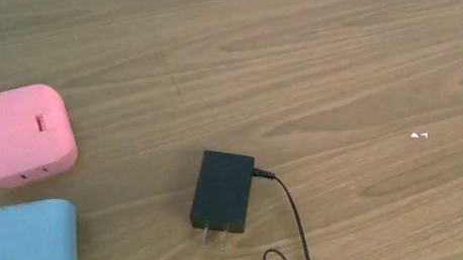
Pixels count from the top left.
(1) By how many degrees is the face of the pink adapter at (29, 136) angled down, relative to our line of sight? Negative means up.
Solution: -31
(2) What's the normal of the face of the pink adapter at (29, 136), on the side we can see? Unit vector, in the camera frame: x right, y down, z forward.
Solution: [0.04, -0.51, -0.86]
